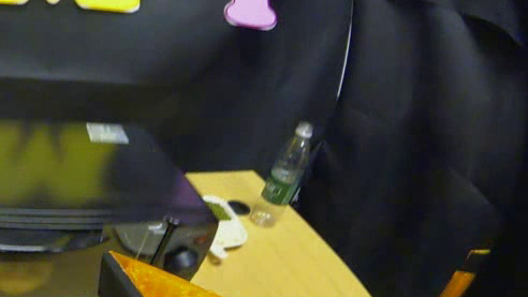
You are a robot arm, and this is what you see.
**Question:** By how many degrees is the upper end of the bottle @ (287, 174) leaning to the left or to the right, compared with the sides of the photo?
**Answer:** to the right by 25°

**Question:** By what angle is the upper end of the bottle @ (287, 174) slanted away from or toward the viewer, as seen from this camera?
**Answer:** toward the viewer by 13°

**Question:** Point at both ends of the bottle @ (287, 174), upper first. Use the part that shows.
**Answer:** (308, 122) and (260, 224)

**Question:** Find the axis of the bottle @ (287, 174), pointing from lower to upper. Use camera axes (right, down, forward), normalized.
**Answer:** x=0.35, y=-0.92, z=-0.17

